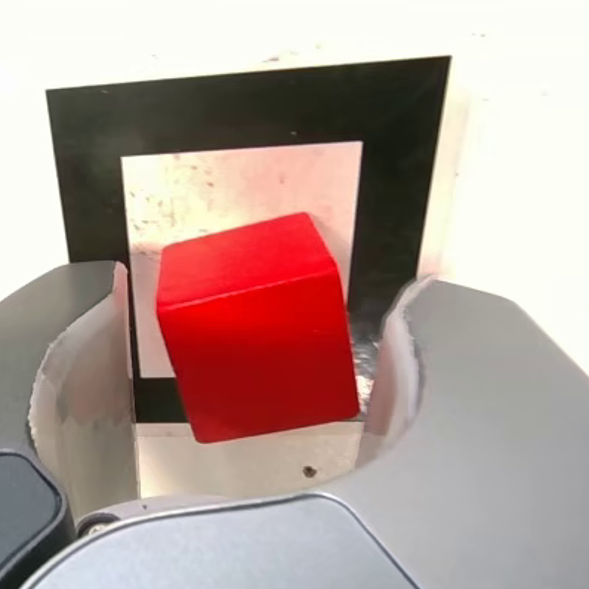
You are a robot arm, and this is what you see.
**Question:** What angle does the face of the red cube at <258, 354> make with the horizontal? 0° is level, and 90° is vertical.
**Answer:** 3 degrees

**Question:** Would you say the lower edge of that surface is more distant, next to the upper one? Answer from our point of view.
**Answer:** Yes

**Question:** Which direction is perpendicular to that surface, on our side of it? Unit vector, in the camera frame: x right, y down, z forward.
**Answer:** x=0.19, y=0.42, z=-0.89

